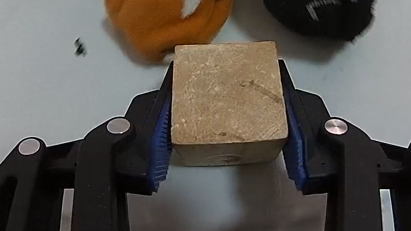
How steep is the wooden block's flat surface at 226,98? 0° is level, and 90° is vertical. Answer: 3 deg
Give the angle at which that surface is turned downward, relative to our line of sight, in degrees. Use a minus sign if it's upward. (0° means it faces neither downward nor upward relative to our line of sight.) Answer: -21
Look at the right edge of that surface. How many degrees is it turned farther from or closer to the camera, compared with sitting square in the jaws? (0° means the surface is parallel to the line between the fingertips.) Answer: 2 deg closer to the camera
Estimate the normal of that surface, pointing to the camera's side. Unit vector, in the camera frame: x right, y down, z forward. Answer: x=-0.10, y=-0.30, z=-0.95
